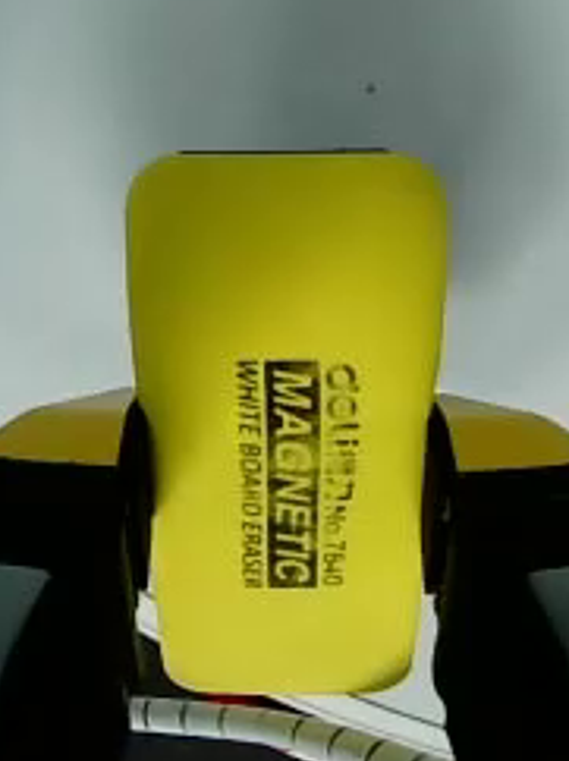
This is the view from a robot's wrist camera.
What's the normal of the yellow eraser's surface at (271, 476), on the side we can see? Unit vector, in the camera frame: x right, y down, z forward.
[0.00, 0.30, -0.95]

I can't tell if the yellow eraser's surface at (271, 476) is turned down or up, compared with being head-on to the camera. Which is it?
down

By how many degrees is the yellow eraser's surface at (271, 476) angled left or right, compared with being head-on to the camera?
left by 1 deg

